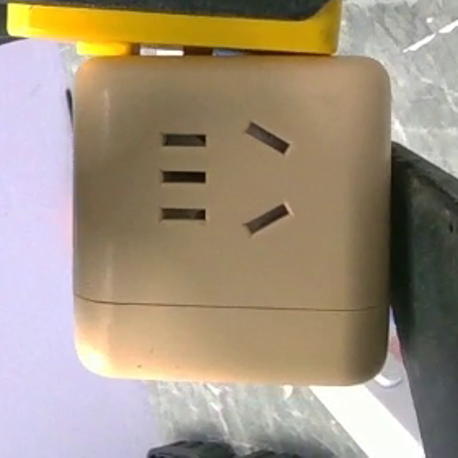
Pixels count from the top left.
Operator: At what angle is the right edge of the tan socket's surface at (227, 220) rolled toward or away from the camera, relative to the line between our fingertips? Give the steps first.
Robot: Normal (right, down, forward): x=-0.03, y=0.23, z=-0.97
Line between the fingertips: x=1.00, y=0.01, z=0.03
Result: 4° toward
